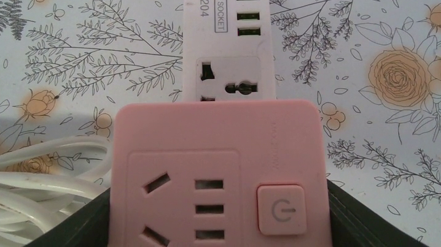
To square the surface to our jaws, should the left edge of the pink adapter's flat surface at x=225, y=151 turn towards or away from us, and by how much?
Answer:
0 degrees
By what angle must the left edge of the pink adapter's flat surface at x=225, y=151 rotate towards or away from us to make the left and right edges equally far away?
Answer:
0 degrees
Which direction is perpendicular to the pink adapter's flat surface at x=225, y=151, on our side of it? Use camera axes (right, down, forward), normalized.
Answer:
(-0.02, -0.09, -1.00)
